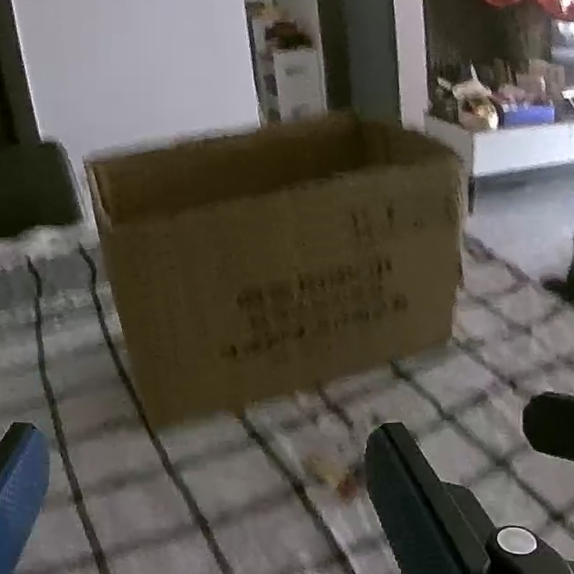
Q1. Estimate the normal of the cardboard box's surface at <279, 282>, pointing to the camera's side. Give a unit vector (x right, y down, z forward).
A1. [0.36, 0.48, -0.80]

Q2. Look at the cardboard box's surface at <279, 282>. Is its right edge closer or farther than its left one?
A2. farther

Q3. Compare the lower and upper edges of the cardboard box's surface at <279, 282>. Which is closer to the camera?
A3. the upper edge

